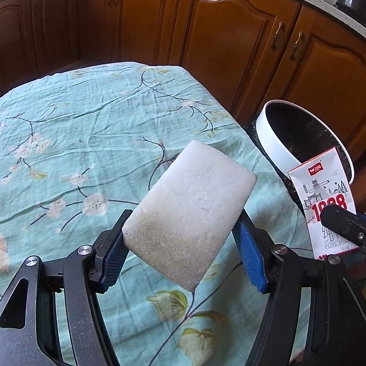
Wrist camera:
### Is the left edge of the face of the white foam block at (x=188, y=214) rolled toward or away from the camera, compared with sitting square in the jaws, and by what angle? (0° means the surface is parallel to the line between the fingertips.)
toward by 4 degrees

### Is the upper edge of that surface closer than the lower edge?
no

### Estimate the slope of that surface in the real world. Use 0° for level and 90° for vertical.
8 degrees

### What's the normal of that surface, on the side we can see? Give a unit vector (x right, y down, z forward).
[0.09, -0.44, -0.89]

